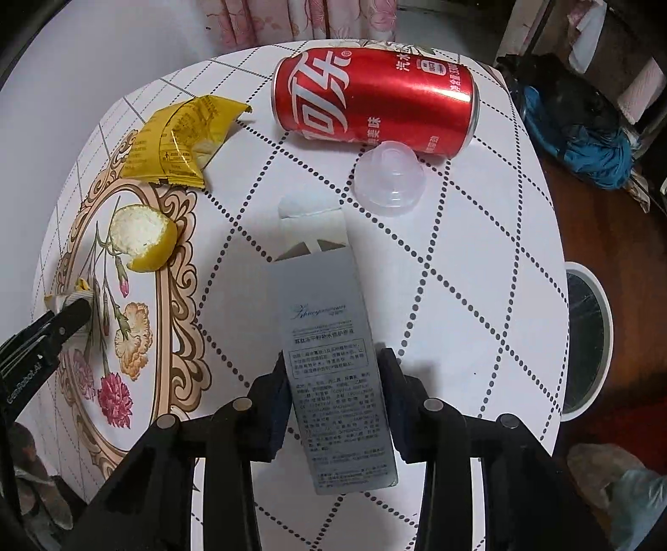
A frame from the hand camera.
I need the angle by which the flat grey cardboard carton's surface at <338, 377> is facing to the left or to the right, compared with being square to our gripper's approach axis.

5° to the left

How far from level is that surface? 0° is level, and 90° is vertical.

1°

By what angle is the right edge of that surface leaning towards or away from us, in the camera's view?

4° towards us

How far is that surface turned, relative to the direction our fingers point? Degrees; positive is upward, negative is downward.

26

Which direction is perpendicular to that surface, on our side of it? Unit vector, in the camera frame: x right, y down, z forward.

x=-0.08, y=-0.24, z=-0.97

